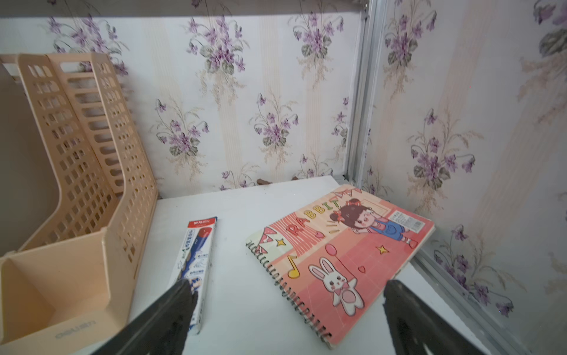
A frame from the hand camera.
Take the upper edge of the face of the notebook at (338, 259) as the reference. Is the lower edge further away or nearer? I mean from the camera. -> Nearer
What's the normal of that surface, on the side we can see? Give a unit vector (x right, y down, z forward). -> (-0.01, -0.89, -0.45)
